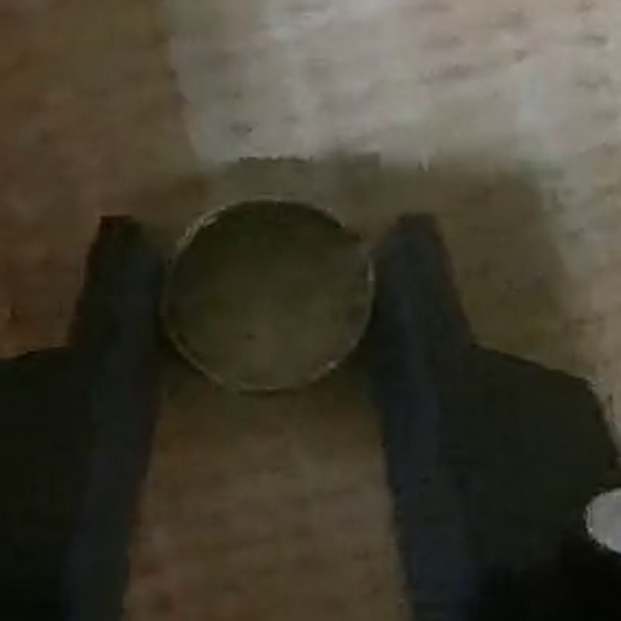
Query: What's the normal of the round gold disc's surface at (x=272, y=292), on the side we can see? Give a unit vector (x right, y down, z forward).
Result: [0.08, 0.04, -1.00]
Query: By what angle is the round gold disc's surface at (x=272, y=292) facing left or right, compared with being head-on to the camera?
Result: Right by 3°.
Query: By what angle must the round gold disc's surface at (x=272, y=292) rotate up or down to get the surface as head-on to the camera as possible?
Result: Turn it up by 2°.
